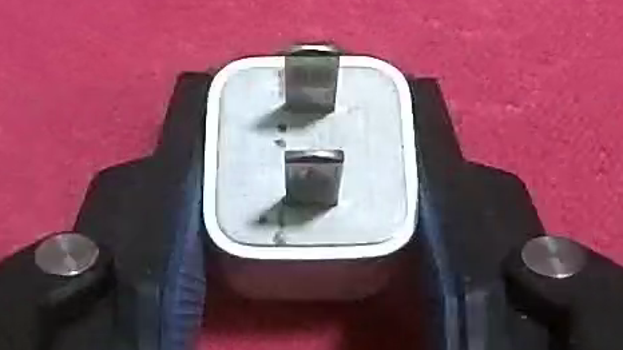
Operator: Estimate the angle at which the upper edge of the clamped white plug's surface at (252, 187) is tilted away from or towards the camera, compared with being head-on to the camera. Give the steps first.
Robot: Normal (right, down, forward): x=0.02, y=-0.37, z=-0.93
Result: away from the camera by 21 deg
